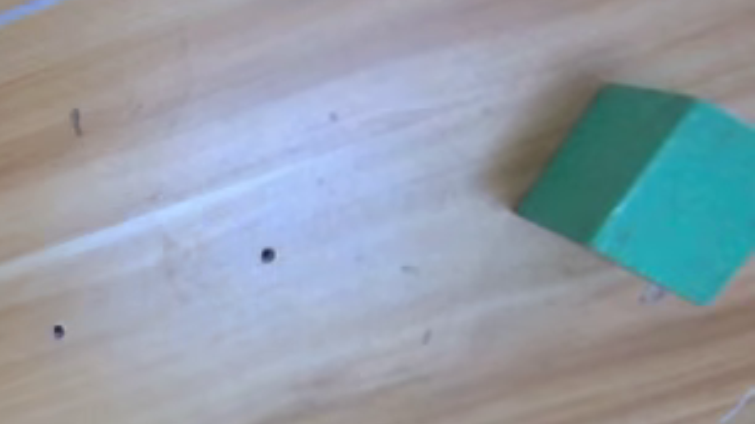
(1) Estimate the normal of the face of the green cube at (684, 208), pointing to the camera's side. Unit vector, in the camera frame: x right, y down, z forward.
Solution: x=0.32, y=0.22, z=-0.92
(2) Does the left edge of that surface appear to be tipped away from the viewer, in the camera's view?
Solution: no
